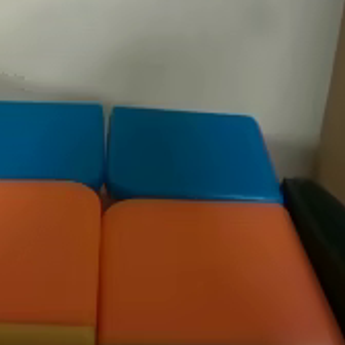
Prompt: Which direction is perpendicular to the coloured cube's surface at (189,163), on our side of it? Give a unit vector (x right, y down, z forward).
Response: x=0.07, y=-0.79, z=-0.61

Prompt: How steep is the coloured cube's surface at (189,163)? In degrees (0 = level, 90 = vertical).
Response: 62 degrees

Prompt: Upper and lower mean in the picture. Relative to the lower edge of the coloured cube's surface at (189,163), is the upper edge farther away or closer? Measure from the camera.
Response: Farther away

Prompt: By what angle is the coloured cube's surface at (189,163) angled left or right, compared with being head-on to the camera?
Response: 8 degrees right

